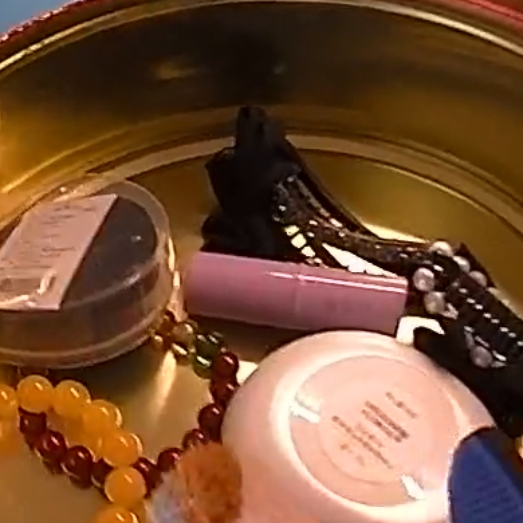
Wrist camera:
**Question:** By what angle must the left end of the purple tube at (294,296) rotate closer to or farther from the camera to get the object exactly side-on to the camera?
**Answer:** Turn it closer to the camera by 7°.

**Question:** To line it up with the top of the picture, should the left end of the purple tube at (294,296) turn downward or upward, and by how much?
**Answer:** Turn it down by 6°.

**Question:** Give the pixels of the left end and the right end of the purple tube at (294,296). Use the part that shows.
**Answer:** (182,284) and (405,307)

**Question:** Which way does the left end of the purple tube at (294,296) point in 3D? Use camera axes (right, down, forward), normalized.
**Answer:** (-0.98, -0.10, 0.16)

